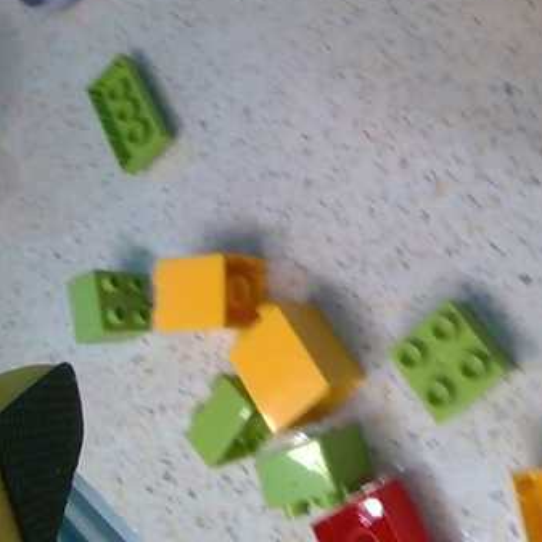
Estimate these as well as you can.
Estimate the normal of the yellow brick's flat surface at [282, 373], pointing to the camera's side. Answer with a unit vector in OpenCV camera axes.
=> (-0.55, -0.06, -0.84)
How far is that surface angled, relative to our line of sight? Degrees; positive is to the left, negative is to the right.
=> 32
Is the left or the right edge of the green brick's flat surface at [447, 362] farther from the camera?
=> Left.
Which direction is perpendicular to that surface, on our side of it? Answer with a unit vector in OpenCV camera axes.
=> (-0.55, -0.10, -0.83)
